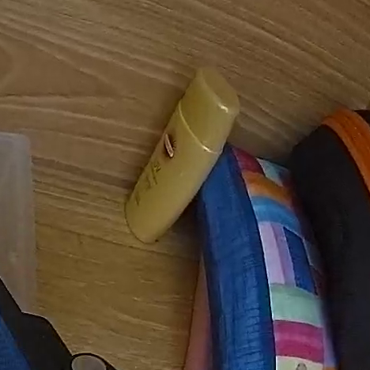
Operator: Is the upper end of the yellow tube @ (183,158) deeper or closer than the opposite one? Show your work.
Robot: Ends: upper (223,74); lower (135,238)
Axis, lower to upper (right, down, forward): x=0.47, y=-0.71, z=-0.52
Result: Closer
